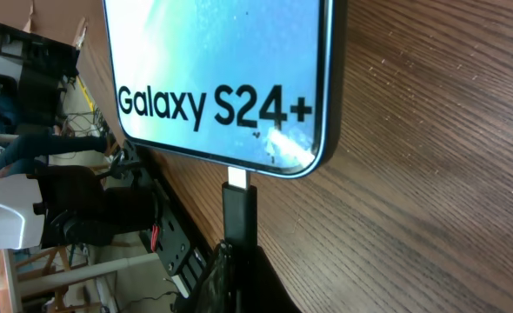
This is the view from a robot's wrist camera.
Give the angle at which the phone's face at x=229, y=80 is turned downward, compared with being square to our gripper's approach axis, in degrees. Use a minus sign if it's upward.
-11
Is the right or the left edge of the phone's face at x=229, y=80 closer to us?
Right.
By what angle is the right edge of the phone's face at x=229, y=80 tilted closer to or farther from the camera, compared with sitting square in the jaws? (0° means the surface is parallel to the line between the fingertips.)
Closer by 37 degrees.
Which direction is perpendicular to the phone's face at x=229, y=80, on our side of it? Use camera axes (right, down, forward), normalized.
[-0.58, 0.18, -0.79]
